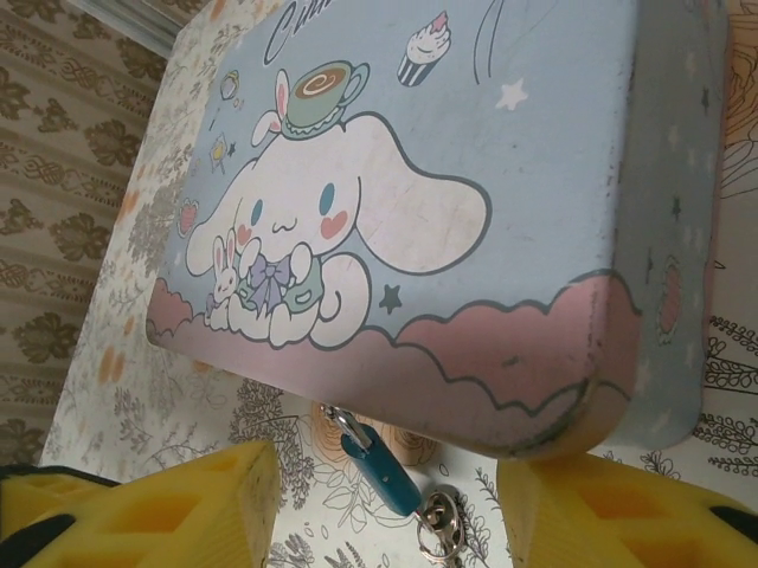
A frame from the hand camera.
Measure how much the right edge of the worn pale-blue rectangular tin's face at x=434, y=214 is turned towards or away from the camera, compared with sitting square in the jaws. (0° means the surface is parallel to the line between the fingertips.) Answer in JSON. {"direction": "towards", "degrees": 43}
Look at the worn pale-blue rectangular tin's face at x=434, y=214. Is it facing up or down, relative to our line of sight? Up.
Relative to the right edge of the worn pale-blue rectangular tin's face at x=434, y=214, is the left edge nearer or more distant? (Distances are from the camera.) More distant.
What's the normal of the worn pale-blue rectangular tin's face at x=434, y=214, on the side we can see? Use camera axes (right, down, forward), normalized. (-0.69, -0.25, -0.68)
